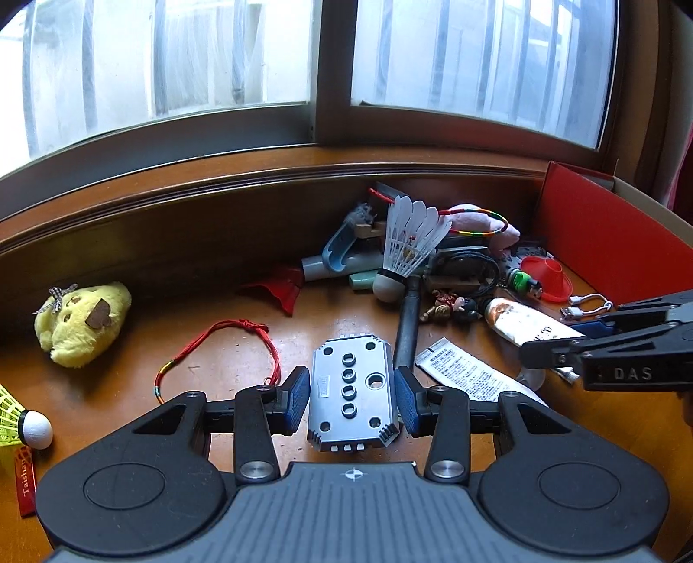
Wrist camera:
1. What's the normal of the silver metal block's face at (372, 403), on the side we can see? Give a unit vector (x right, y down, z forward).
[-0.20, -0.76, -0.62]
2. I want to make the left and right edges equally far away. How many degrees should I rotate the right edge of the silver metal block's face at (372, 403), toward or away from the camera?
Turn it 9 degrees away from the camera.
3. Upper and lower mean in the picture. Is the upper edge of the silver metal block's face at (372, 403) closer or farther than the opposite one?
Farther.
